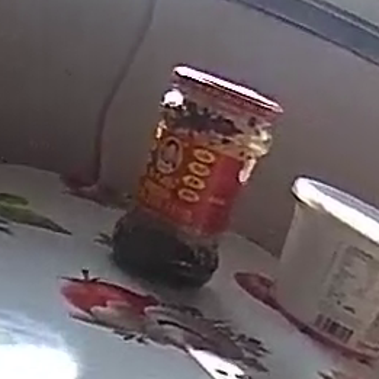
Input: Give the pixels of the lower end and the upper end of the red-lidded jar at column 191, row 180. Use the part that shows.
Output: column 155, row 282 and column 226, row 79
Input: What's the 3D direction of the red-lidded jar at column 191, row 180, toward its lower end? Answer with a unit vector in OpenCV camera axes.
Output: x=-0.33, y=0.92, z=0.19
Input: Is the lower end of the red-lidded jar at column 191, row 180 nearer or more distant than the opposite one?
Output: More distant
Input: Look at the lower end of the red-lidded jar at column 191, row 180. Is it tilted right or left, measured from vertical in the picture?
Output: Left
